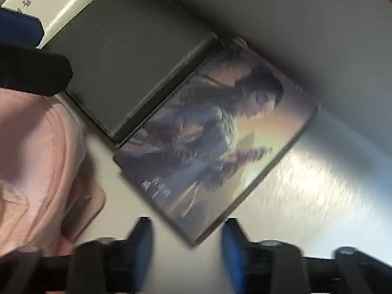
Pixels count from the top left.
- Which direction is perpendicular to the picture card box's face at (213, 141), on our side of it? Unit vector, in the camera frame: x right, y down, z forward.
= x=-0.11, y=-0.21, z=-0.97
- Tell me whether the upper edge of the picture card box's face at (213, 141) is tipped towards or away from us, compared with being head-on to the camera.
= away
